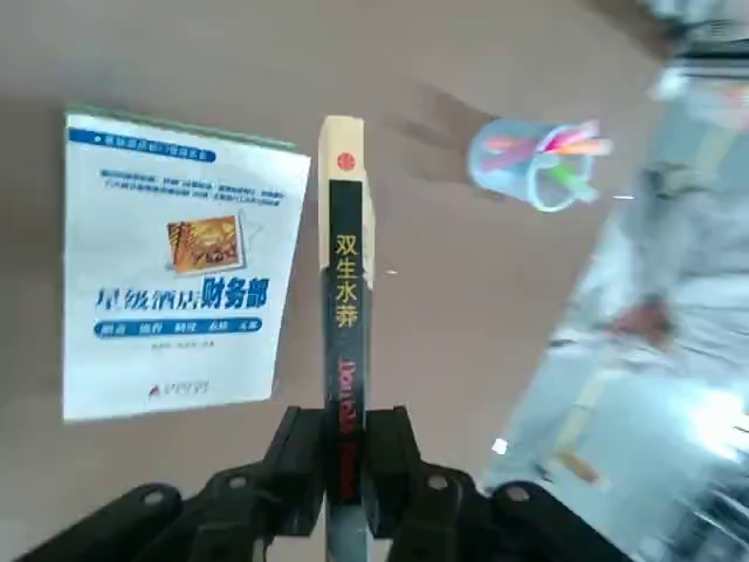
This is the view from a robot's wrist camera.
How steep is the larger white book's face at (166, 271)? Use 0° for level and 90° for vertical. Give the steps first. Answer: Normal (right, down, forward): [0.49, 0.39, -0.78]
Up: [0.50, 0.38, -0.78]
Result: 1 degree
